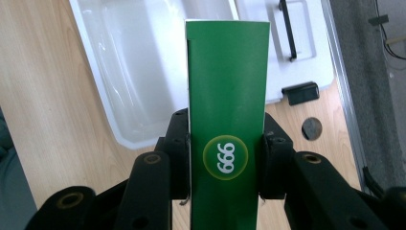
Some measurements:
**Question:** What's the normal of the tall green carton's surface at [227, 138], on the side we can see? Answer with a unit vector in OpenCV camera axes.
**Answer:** [0.00, 0.19, -0.98]

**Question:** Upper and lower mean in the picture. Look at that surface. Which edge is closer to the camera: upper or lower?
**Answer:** The upper edge

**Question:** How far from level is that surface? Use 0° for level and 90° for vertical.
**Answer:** 14°

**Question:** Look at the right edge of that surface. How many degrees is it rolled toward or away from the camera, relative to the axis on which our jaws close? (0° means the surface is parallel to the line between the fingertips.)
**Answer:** 0°

